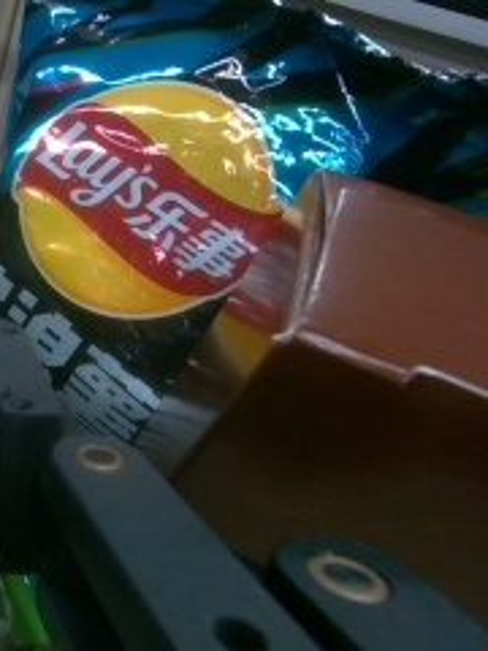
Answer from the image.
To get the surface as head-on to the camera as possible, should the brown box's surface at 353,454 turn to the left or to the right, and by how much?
turn it to the right by 5 degrees
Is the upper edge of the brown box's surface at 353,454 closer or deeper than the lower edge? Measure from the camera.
closer
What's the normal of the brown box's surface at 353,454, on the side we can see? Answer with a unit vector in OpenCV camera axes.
(-0.12, 0.60, -0.79)
